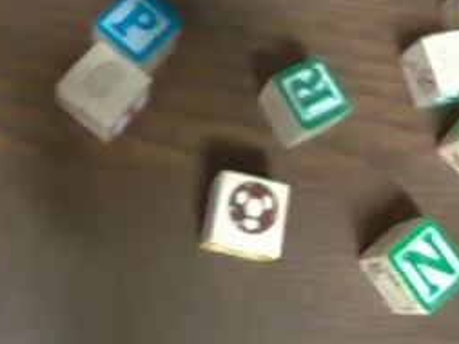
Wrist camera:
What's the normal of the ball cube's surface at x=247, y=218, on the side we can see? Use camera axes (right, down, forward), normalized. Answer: x=0.19, y=-0.19, z=-0.96
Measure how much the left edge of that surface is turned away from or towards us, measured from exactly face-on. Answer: 13 deg towards
